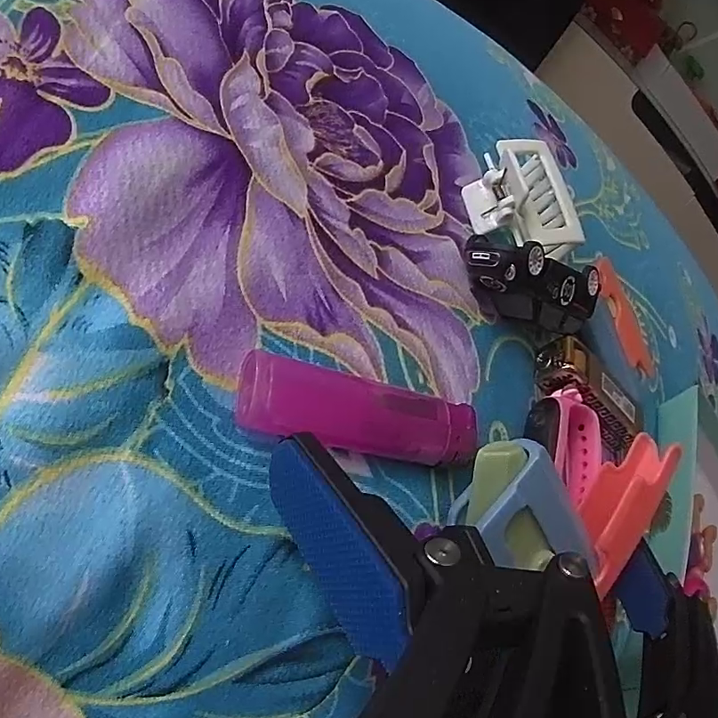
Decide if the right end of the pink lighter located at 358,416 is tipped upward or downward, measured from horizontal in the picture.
Down.

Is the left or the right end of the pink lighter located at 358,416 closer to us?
Left.

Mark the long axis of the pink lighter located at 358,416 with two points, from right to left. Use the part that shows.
477,445 and 237,383

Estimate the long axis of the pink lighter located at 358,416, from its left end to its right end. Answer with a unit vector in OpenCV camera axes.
x=0.82, y=0.25, z=0.52

